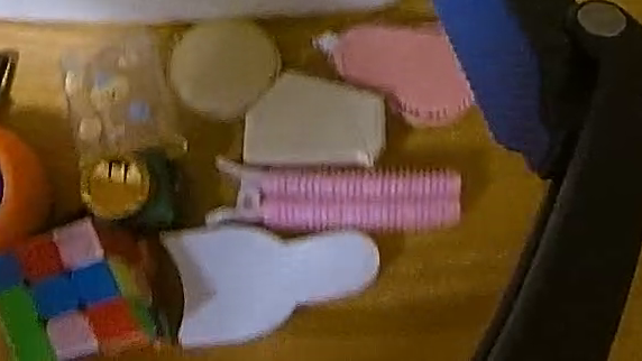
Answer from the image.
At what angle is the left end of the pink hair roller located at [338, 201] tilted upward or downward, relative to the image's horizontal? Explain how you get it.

Ends: left [214, 193]; right [463, 199]
Result: 1 degree upward

